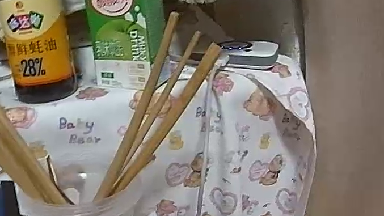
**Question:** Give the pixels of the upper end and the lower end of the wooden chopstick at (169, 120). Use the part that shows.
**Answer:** (217, 45) and (115, 192)

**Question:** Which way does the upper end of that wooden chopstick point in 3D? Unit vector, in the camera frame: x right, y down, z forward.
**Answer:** [0.57, -0.78, -0.24]

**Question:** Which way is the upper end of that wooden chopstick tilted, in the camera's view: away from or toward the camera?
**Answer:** Toward the camera.

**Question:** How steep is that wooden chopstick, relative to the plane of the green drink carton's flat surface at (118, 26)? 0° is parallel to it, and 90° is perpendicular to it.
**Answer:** 14°.

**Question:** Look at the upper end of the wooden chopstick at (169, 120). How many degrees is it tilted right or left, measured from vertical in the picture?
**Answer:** 35° right.

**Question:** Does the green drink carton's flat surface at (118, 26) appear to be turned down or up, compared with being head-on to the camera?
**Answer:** Down.

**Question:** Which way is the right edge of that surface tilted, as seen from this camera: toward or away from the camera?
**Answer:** Toward the camera.

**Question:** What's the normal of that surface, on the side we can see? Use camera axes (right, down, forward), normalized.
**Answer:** [-0.38, 0.30, -0.88]

